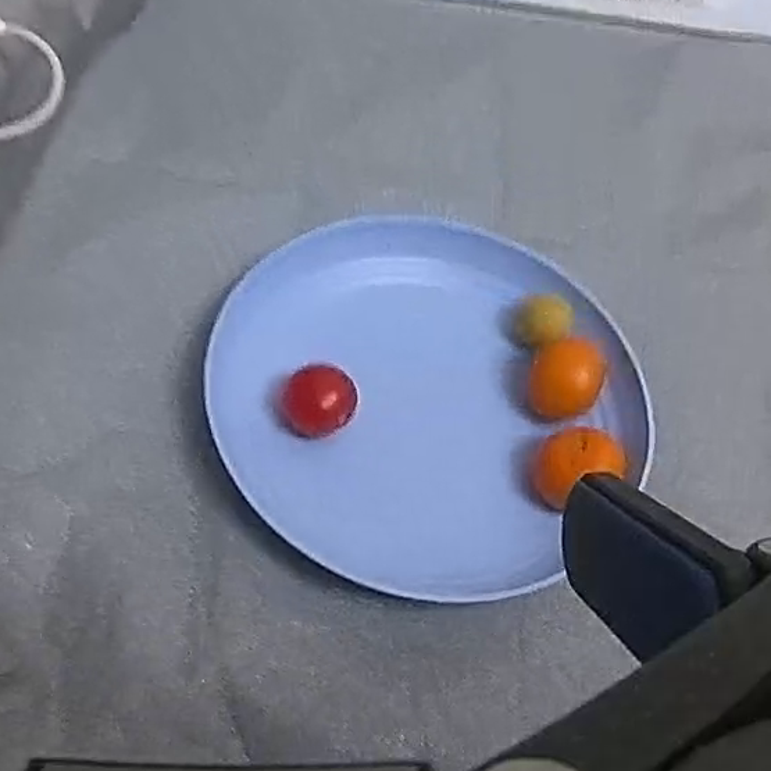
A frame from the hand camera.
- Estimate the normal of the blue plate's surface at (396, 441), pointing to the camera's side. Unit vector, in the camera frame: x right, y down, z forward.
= (0.18, -0.53, -0.83)
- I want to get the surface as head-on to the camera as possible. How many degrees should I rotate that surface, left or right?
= Turn it left by 13 deg
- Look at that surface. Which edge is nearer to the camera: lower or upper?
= Lower
